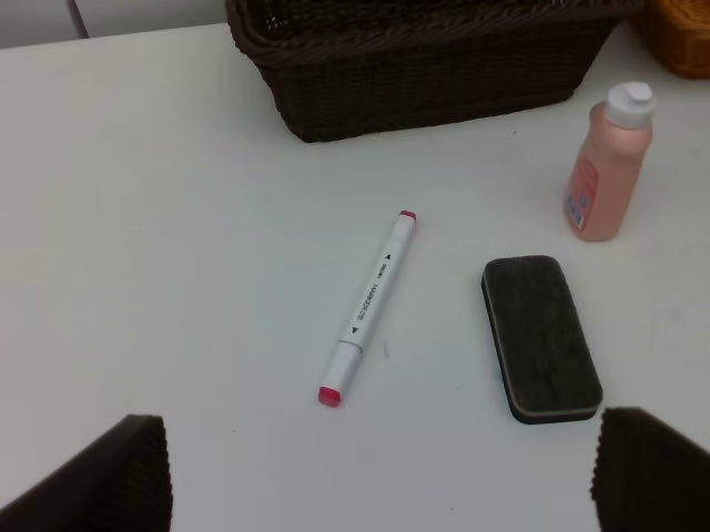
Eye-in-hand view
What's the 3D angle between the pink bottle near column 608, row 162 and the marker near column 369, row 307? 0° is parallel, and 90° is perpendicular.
88 degrees
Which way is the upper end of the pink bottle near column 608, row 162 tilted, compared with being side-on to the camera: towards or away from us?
towards us
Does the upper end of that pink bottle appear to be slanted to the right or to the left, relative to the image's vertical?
to the right
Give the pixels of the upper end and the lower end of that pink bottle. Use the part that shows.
column 630, row 81 and column 587, row 240
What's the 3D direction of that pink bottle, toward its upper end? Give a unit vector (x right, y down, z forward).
(-0.08, -0.64, -0.76)
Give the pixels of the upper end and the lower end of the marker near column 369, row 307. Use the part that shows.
column 413, row 212 and column 325, row 404
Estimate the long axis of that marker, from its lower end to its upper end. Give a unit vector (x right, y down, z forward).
(0.37, -0.75, 0.55)
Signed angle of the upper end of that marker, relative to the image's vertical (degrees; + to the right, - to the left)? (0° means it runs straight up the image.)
25
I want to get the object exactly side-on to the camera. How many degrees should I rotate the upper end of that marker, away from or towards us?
turn it 32 degrees towards us
